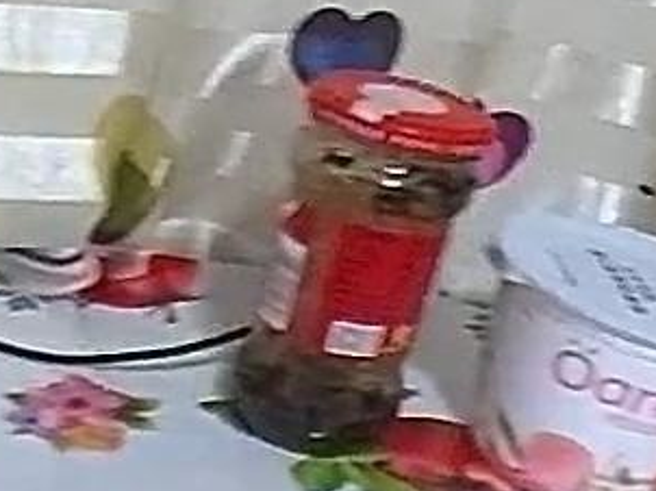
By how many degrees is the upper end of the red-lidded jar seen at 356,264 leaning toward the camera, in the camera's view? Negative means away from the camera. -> 23
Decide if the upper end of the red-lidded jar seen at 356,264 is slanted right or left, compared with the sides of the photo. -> Right.
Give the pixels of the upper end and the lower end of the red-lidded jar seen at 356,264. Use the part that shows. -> 409,78 and 307,452
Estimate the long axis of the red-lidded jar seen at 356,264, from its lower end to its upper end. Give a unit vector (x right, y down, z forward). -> x=0.21, y=-0.91, z=-0.37
